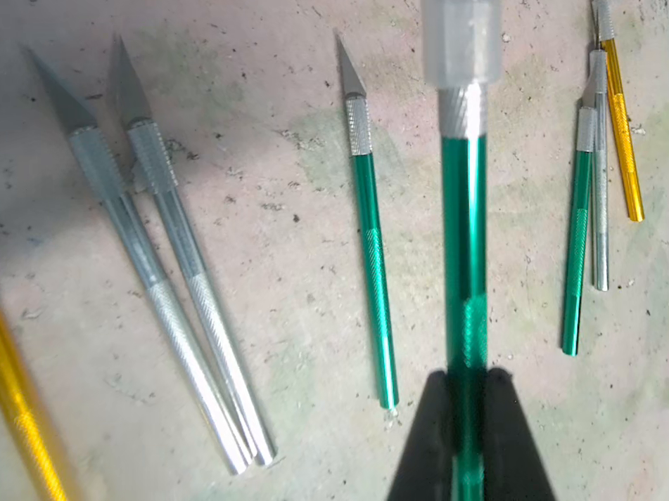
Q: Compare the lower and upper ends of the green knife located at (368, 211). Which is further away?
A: lower
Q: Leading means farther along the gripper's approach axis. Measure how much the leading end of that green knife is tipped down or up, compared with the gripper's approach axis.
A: up by 66°
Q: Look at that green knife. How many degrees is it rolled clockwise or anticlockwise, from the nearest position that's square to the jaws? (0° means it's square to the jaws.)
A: anticlockwise by 7°
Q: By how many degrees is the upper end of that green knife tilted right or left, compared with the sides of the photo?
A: left by 7°
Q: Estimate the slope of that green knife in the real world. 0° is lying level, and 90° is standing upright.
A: 1°
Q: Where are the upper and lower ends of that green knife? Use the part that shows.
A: (347, 36) and (391, 410)
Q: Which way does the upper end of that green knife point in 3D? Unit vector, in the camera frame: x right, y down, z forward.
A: [-0.16, -0.95, -0.27]
